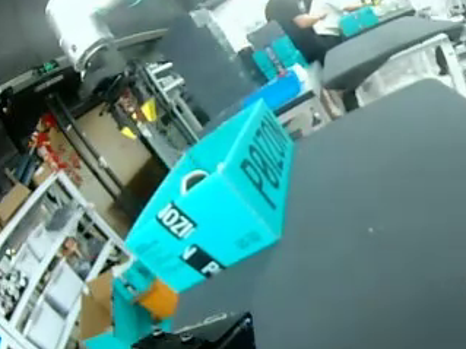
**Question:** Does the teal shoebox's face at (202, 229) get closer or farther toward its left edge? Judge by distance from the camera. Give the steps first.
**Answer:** Normal (right, down, forward): (-0.23, 0.48, -0.85)
Result: Farther

